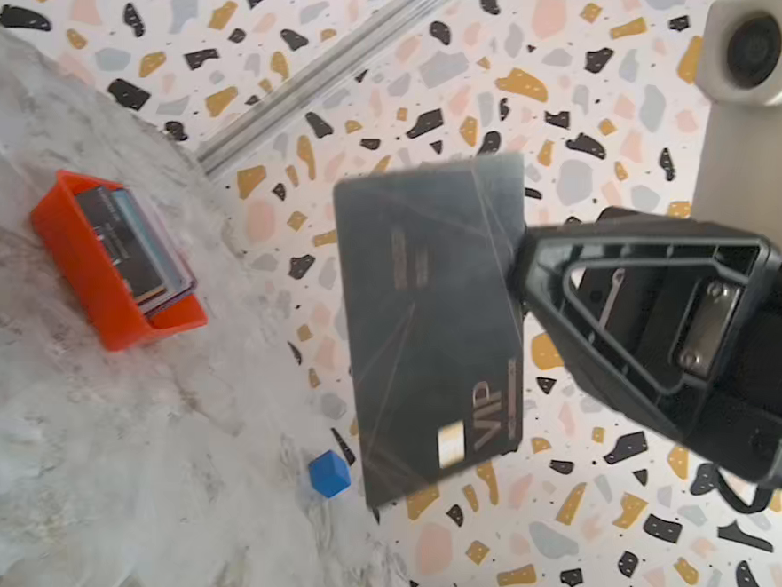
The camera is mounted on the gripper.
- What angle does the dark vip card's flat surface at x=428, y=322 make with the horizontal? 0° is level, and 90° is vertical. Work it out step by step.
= Normal (right, down, forward): (0.42, 0.21, -0.88)
Up: (0.83, -0.53, -0.15)
Result: 69 degrees
